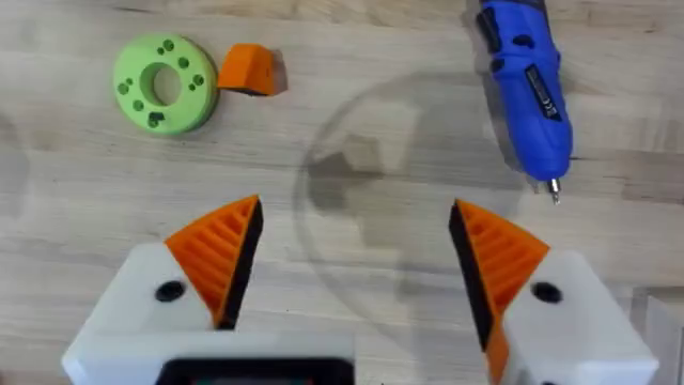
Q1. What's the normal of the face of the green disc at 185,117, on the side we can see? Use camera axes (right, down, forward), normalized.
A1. x=-0.06, y=0.19, z=-0.98

